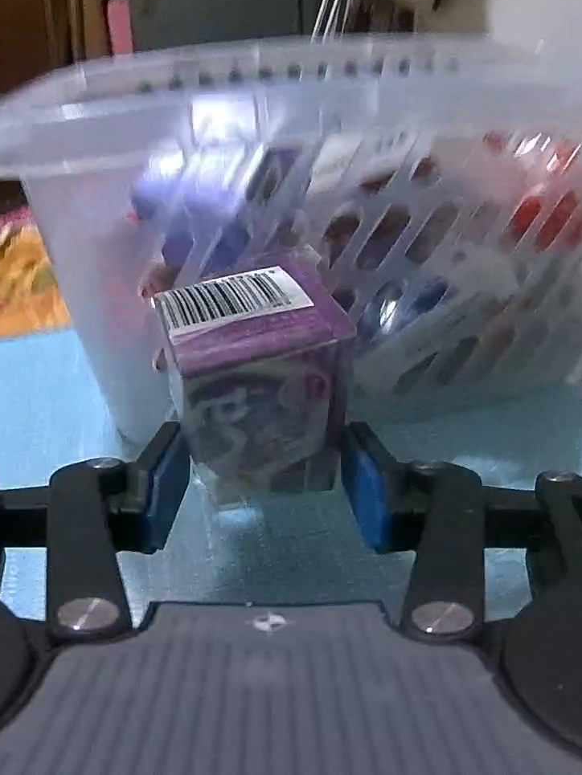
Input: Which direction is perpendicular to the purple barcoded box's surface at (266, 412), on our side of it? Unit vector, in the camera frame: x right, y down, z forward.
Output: x=0.20, y=0.59, z=-0.78
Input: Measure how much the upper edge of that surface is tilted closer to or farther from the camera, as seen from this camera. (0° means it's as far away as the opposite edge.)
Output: closer to the camera by 39°
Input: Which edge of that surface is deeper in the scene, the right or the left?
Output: the right edge
